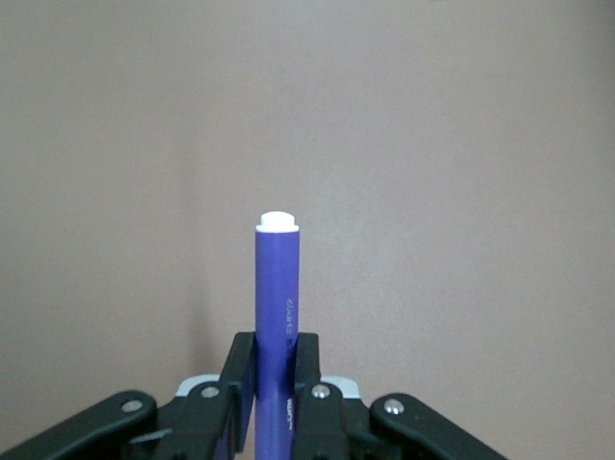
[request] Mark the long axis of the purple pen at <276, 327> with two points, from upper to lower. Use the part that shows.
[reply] <275, 212> and <276, 459>
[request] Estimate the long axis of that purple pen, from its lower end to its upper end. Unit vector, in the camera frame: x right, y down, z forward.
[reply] x=0.00, y=-1.00, z=-0.07
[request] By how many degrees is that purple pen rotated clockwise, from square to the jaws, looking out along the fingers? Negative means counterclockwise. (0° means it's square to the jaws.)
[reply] 1
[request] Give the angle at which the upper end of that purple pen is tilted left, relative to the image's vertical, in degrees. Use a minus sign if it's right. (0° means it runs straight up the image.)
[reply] 0
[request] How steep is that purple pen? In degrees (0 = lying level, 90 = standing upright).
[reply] 16 degrees
